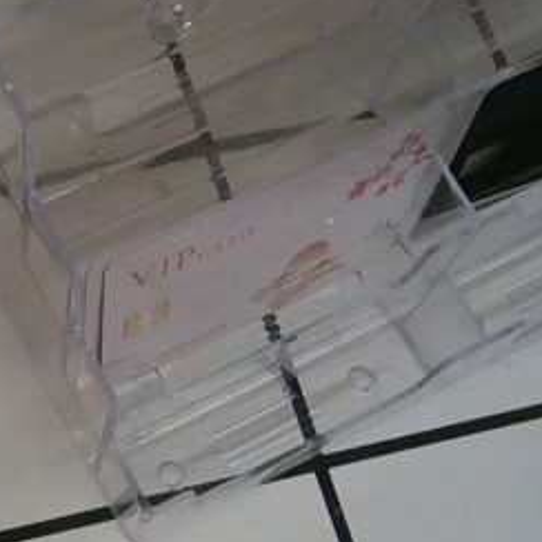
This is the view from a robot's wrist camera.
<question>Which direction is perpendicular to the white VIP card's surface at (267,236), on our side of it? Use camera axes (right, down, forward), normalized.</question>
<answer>x=0.57, y=0.71, z=-0.41</answer>
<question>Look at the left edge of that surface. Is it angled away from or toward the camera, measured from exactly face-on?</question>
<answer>Toward the camera</answer>
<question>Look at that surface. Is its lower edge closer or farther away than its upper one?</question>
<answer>Farther away</answer>
